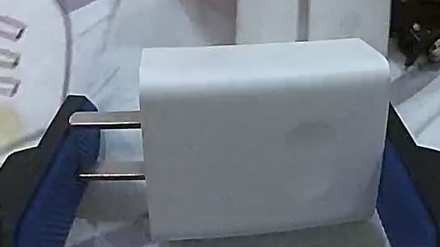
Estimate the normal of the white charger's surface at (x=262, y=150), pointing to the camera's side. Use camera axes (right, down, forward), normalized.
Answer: (0.10, 0.44, -0.89)
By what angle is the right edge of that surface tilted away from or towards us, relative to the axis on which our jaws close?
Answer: 5° away
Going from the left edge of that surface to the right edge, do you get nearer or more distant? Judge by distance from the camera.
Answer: more distant
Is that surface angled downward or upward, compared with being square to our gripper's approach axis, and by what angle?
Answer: 6° up
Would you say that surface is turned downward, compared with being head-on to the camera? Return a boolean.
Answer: true
